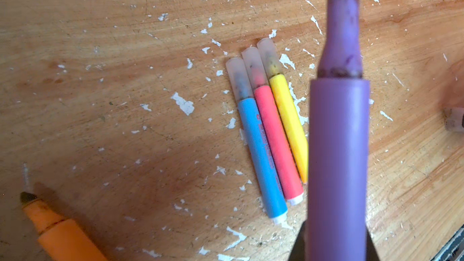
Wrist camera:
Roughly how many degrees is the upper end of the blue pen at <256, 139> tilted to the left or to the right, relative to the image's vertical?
16° left
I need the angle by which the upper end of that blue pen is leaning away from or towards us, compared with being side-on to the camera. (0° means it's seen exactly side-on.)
7° away
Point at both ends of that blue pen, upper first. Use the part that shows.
<233, 57> and <281, 222>
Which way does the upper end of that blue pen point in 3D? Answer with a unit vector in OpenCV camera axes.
(-0.28, -0.95, 0.16)
